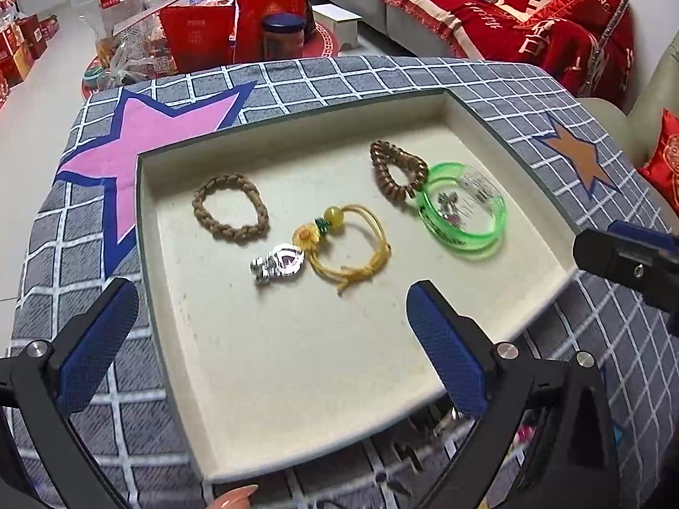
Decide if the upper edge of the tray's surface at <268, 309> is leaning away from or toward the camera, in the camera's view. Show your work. Normal (right, down, forward): x=0.15, y=-0.48, z=-0.86
Result: Away.
